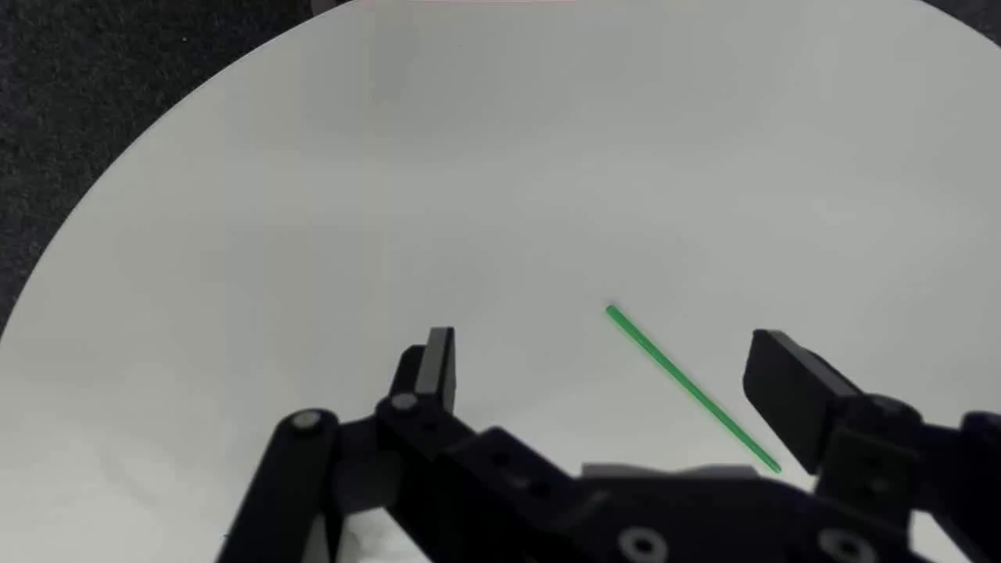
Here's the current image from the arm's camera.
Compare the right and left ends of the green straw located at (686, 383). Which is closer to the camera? left
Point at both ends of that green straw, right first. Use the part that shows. (780, 471) and (606, 307)
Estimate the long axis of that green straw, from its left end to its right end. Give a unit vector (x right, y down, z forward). (0.71, 0.64, 0.28)
